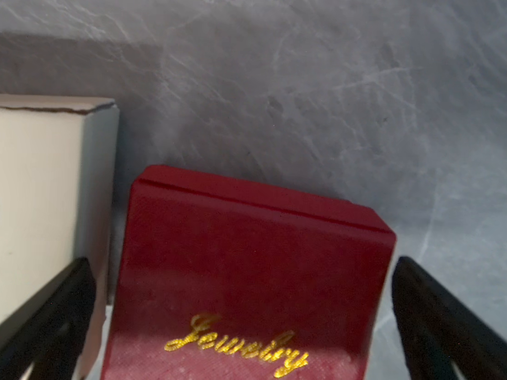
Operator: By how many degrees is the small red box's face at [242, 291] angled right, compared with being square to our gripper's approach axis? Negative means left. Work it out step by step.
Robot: Normal (right, down, forward): (0.08, 0.32, -0.94)
Fingers: (-0.02, -0.67, 0.74)
Result: 3
